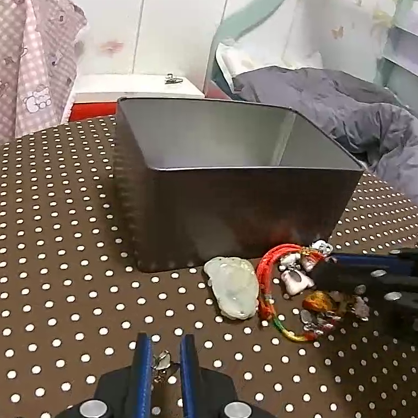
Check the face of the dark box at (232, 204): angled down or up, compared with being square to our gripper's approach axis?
Down
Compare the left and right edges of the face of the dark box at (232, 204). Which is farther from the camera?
The right edge
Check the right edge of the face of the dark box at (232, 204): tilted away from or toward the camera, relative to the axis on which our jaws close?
Away from the camera
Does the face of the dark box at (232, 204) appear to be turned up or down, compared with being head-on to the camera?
Down
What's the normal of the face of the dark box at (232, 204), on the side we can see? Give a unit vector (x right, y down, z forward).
[0.36, 0.62, -0.70]
